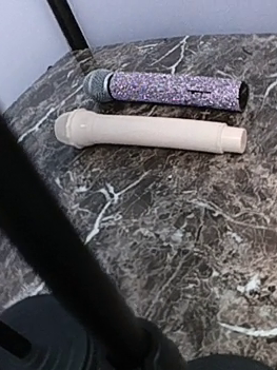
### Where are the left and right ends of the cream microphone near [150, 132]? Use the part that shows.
[55, 128] and [246, 141]

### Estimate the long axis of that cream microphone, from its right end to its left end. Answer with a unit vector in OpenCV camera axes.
[-0.87, -0.13, 0.48]

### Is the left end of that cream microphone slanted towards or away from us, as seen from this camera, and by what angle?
30° away from us

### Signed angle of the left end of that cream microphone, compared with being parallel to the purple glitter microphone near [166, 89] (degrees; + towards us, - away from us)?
6

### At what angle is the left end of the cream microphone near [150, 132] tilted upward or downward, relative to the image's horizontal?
4° upward

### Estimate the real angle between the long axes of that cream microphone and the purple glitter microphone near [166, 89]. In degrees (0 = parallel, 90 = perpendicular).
7°

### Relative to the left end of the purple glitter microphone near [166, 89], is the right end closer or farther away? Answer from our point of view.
closer

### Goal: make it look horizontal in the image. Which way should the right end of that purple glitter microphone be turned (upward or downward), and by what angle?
turn it 4° upward

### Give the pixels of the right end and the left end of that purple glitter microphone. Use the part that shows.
[247, 98] and [83, 85]

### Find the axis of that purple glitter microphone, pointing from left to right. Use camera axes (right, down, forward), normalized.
[0.80, 0.20, -0.56]

